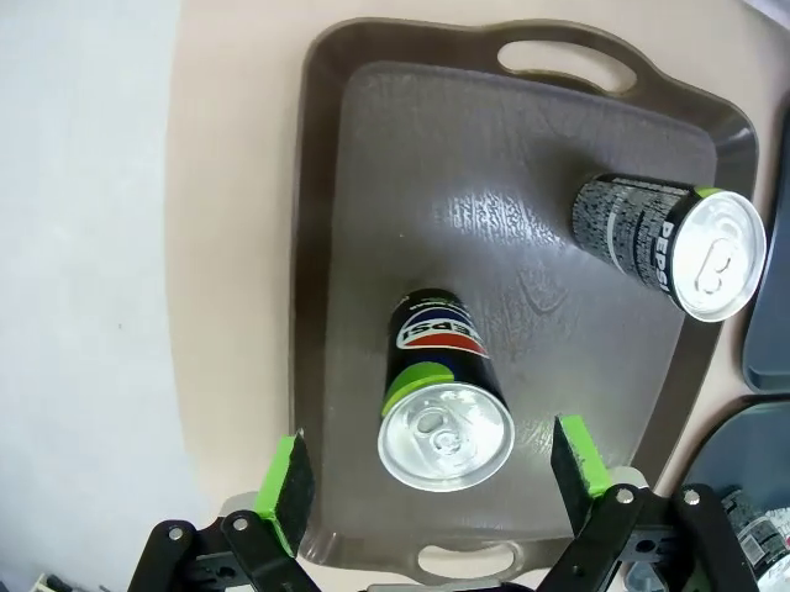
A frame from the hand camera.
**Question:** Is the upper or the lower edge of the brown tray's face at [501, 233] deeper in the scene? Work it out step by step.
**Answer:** Normal (right, down, forward): [-0.01, 0.32, -0.95]
Result: the lower edge

